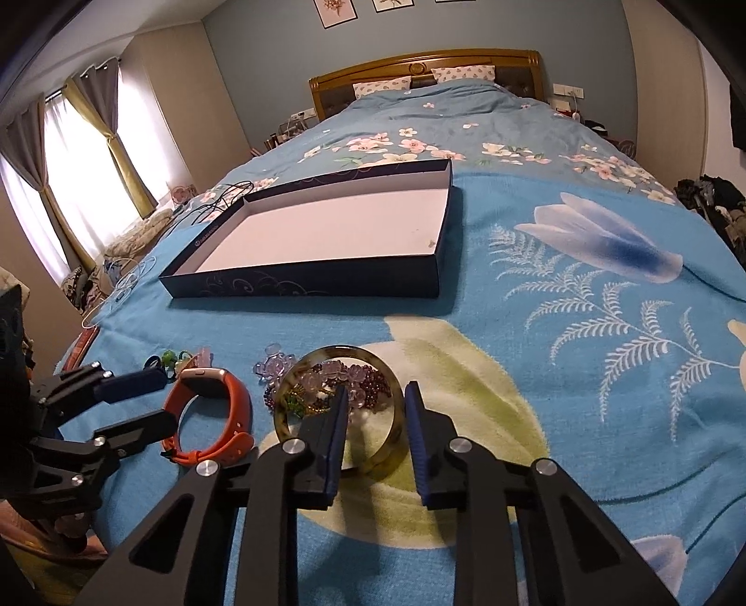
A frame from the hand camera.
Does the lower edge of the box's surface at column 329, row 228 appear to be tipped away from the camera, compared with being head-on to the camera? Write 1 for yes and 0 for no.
0
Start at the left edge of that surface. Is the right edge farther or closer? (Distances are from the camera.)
closer
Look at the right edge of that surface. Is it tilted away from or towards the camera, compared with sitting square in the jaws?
towards
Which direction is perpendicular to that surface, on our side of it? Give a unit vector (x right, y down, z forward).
(-0.24, -0.69, -0.69)
